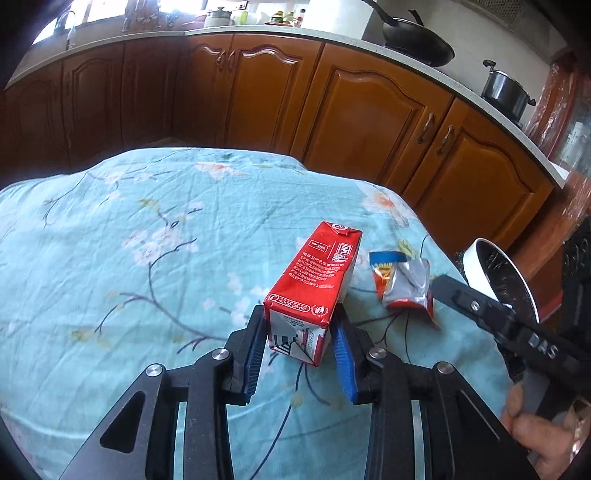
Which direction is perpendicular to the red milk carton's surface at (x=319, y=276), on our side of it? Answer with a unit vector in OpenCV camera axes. [0.03, -0.82, -0.57]
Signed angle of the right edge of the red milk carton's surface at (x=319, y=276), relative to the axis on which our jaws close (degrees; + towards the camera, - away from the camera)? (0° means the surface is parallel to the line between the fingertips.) -1
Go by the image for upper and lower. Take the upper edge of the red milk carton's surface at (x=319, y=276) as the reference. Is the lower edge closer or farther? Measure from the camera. Closer
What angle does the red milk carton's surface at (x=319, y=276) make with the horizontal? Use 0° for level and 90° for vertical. 16°
